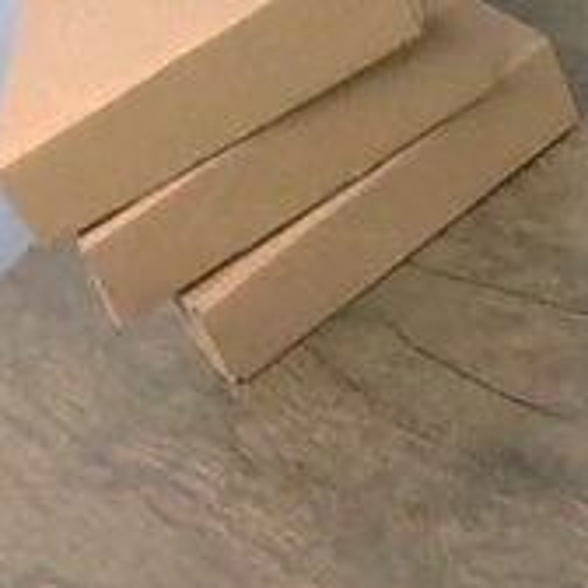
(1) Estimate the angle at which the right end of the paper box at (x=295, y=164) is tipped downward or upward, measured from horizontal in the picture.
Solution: 31° upward
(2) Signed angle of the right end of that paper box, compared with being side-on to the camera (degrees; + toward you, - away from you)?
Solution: 2
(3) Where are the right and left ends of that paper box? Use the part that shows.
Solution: (x=515, y=32) and (x=94, y=284)
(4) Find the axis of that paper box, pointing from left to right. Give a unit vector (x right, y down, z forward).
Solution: [0.88, -0.46, -0.07]
